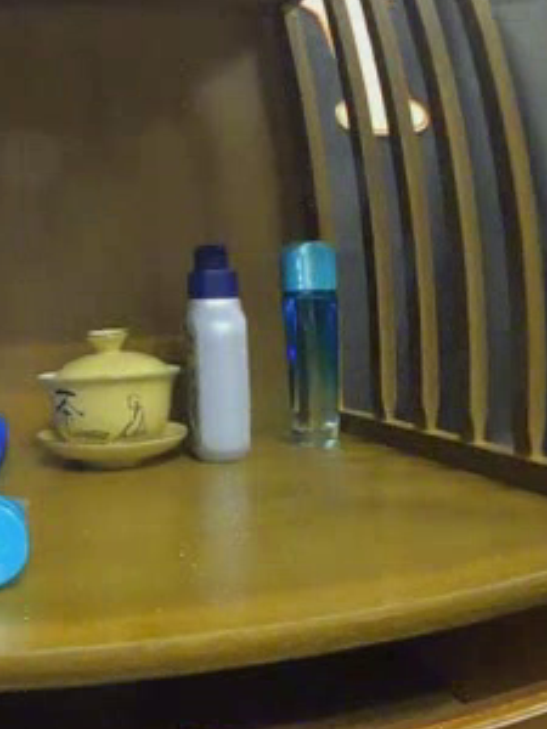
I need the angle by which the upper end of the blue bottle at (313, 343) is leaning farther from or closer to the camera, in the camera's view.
7 degrees closer to the camera
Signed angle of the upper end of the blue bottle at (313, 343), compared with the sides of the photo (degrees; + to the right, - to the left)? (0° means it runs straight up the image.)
-3
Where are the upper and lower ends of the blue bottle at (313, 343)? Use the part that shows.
(306, 241) and (316, 445)
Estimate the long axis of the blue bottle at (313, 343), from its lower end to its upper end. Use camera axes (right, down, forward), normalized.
[-0.04, -0.99, -0.14]
